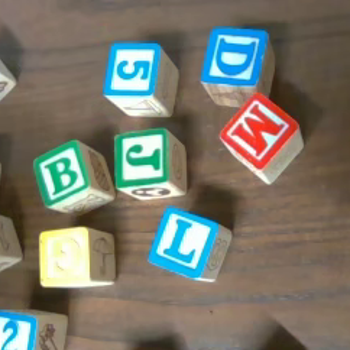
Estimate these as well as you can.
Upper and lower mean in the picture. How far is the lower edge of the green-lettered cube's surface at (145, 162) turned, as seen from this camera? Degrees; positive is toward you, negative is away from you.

17

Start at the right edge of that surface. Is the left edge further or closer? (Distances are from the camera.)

further

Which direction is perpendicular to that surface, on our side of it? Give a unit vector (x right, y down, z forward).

(-0.34, -0.25, -0.91)

